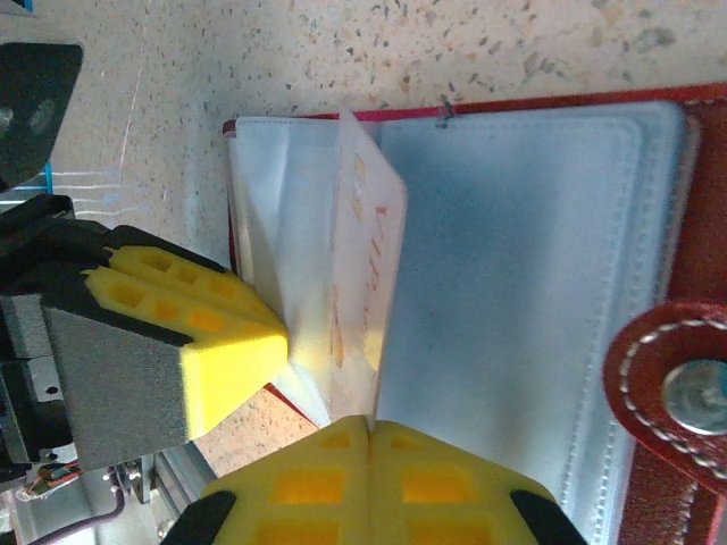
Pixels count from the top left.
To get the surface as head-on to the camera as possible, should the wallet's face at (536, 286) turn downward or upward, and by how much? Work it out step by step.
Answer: Normal (right, down, forward): (-0.75, 0.12, -0.66)
Result: Turn it up by 9°
